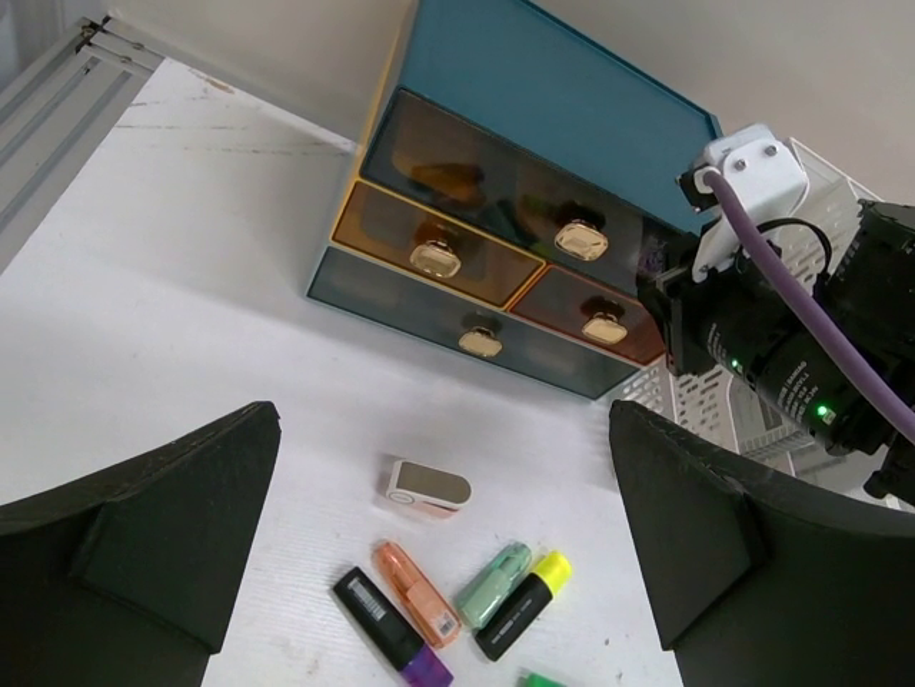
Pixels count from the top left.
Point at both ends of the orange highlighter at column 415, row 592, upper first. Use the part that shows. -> column 380, row 545 and column 452, row 642
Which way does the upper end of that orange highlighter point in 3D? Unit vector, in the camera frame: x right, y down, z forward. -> x=-0.63, y=-0.74, z=0.22
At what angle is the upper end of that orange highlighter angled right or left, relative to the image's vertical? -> 37 degrees left
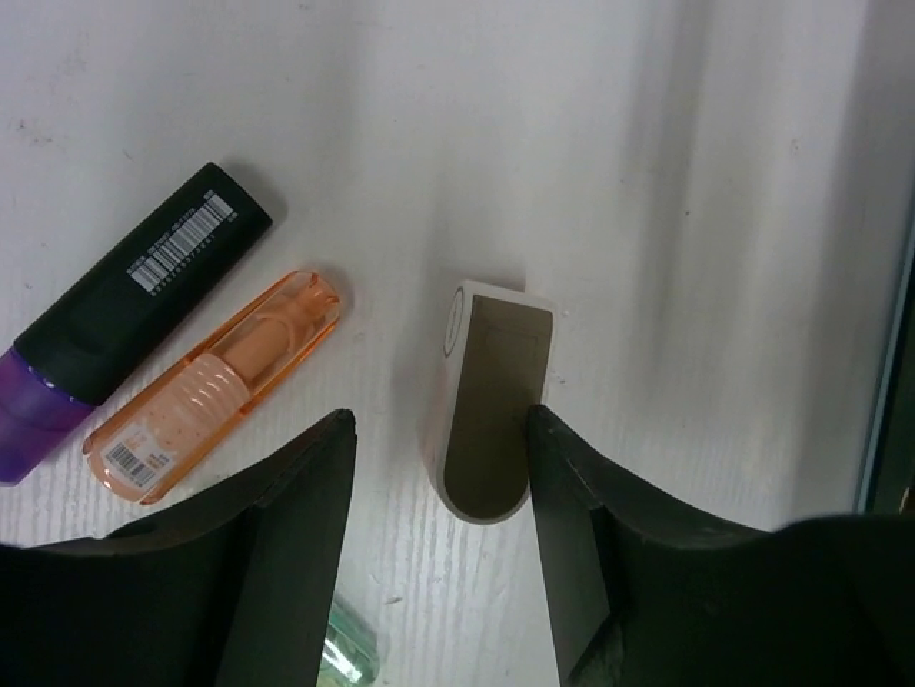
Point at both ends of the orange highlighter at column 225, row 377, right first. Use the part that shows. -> column 328, row 284 and column 105, row 485
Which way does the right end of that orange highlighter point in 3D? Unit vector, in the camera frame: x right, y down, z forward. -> x=0.73, y=-0.68, z=0.11
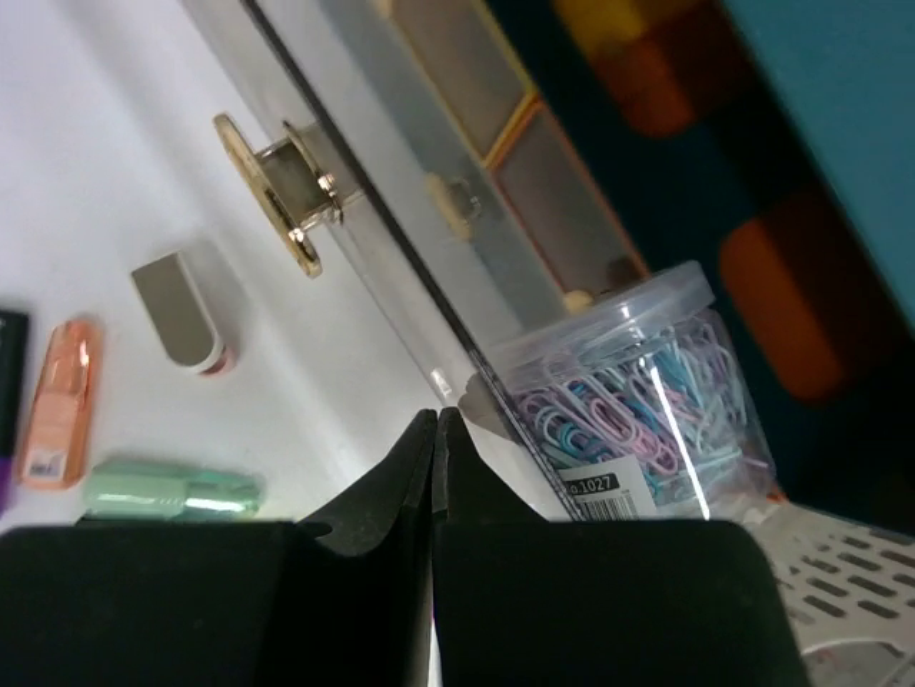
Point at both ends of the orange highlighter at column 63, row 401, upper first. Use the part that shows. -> column 78, row 318 and column 47, row 488
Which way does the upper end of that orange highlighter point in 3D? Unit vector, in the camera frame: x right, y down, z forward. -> x=0.09, y=-0.99, z=0.14
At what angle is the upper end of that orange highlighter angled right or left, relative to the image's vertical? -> 10 degrees right
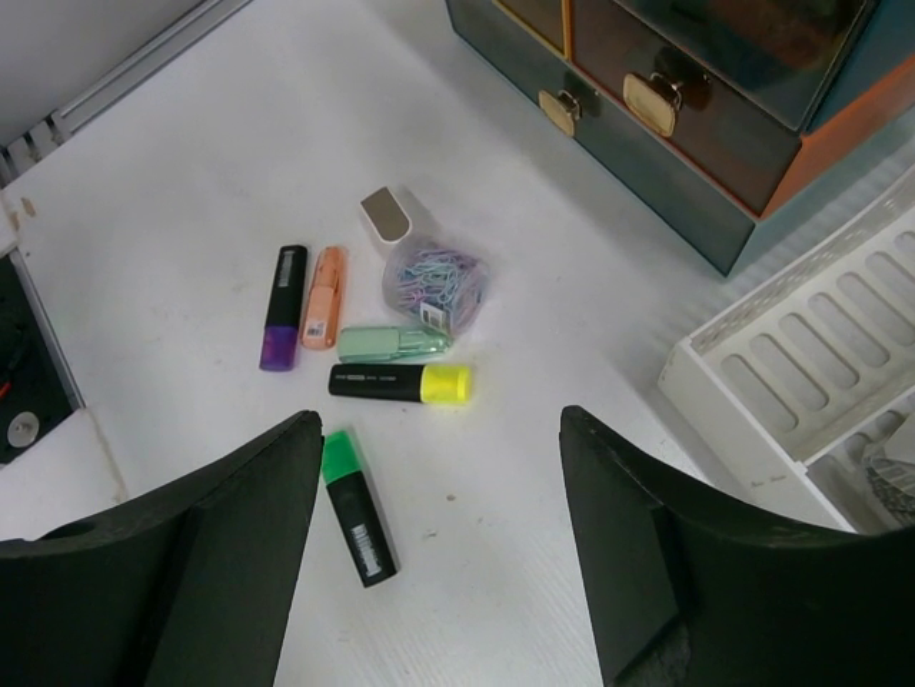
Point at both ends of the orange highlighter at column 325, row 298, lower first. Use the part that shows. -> column 317, row 349 and column 334, row 245
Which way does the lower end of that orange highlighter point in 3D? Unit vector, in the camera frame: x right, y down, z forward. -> x=-0.06, y=0.93, z=-0.35
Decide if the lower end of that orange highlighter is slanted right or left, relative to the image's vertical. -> left
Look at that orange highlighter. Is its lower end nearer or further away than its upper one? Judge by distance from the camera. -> nearer
